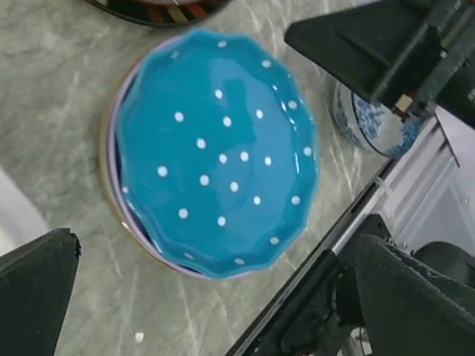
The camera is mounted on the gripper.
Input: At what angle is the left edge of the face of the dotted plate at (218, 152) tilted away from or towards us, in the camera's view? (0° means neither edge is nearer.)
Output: 35 degrees towards
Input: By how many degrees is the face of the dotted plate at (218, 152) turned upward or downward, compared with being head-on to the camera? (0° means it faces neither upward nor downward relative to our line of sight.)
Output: 5 degrees up
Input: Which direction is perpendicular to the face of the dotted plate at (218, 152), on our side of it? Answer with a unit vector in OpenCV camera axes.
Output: x=0.60, y=-0.04, z=-0.80
